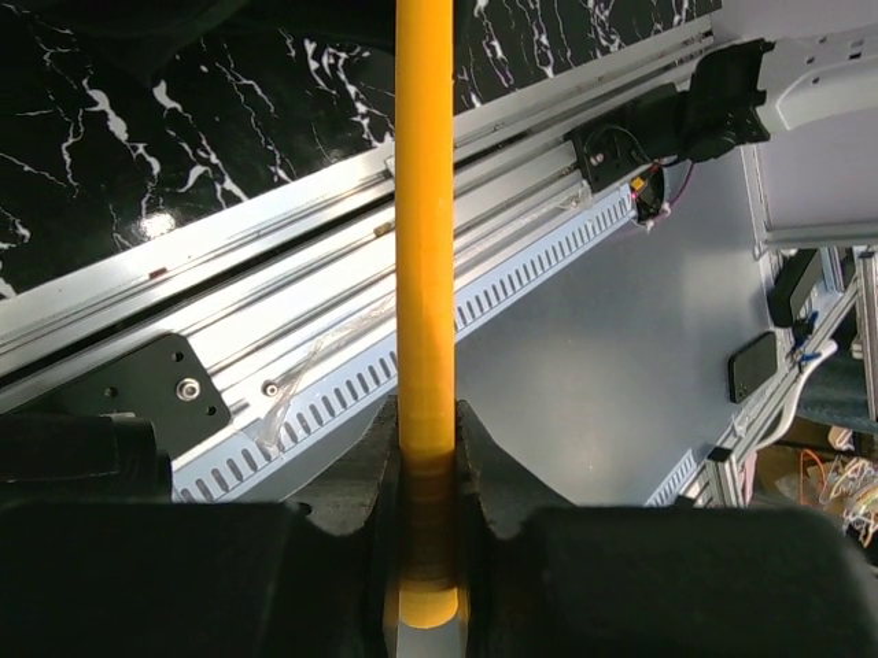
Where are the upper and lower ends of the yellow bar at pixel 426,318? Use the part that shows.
420,0 and 432,627
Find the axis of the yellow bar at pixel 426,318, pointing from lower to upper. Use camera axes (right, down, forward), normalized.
[-0.02, -0.99, -0.12]
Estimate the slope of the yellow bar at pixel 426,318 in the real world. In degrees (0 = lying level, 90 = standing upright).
2 deg
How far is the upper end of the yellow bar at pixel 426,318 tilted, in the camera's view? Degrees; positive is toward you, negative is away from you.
8
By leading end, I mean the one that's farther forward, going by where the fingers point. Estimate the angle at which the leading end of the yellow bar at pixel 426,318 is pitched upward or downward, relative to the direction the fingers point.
48 deg up
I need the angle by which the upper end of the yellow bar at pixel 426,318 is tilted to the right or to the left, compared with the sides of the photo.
1 deg left
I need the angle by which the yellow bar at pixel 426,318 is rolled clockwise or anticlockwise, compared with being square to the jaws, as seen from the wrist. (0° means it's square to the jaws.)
2 deg anticlockwise
